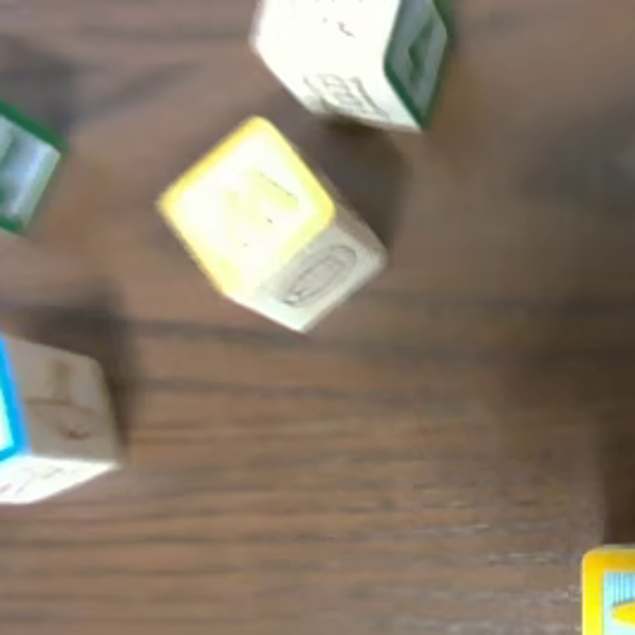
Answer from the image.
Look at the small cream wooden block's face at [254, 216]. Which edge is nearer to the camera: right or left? The right edge
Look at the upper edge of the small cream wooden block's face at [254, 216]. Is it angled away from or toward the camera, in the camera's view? Away from the camera
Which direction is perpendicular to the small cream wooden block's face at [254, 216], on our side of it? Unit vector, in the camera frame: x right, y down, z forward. [-0.46, -0.27, -0.85]
